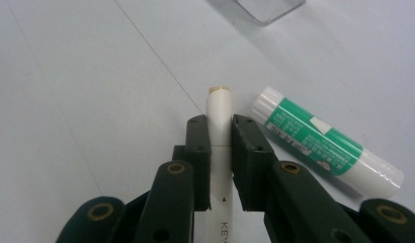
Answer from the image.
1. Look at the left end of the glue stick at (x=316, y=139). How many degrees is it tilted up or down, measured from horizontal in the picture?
35° up.
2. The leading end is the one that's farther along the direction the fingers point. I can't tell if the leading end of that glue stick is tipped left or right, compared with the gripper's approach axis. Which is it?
Left.
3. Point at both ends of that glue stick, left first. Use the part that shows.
(x=257, y=98) and (x=393, y=193)
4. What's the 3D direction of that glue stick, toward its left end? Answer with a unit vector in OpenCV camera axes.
(-0.77, -0.60, 0.21)
